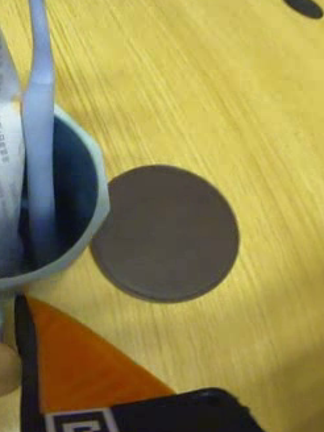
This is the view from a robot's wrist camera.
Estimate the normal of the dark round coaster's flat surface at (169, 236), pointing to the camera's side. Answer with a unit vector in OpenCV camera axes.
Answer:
(0.35, -0.36, -0.86)
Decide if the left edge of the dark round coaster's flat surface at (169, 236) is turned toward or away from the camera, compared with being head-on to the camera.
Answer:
toward
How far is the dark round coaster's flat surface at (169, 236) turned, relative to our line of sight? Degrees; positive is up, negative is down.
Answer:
20
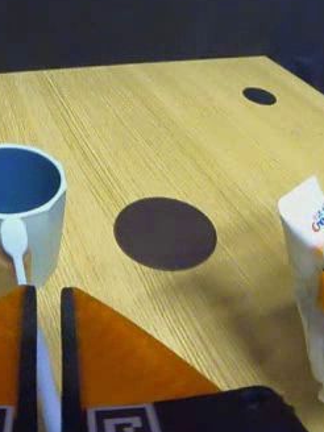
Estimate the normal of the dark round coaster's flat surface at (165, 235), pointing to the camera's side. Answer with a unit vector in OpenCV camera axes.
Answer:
(0.24, -0.66, -0.71)
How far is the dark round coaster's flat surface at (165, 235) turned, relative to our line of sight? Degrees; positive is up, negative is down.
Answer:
40
